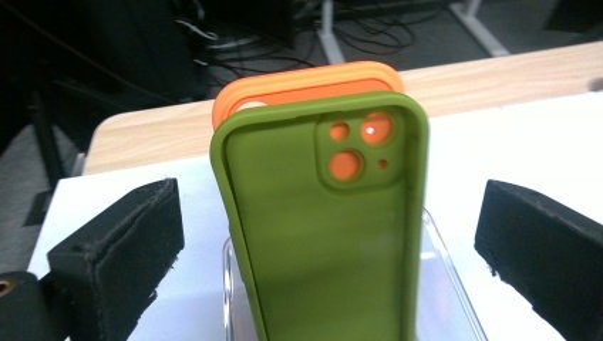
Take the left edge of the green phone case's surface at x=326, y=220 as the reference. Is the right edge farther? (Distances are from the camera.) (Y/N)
Y
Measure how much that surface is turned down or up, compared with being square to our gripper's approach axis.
3° down
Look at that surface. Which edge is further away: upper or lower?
the lower edge
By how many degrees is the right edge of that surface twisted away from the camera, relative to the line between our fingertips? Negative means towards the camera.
8
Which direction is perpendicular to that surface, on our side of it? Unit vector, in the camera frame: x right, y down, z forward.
x=0.13, y=0.36, z=-0.92
